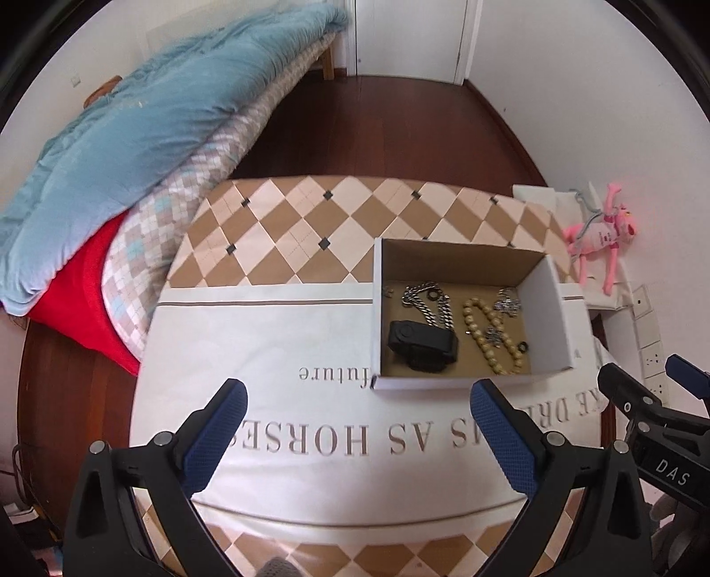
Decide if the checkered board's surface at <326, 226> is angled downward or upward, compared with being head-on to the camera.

up

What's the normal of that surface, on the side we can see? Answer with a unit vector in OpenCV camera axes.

(-0.02, -0.46, -0.89)

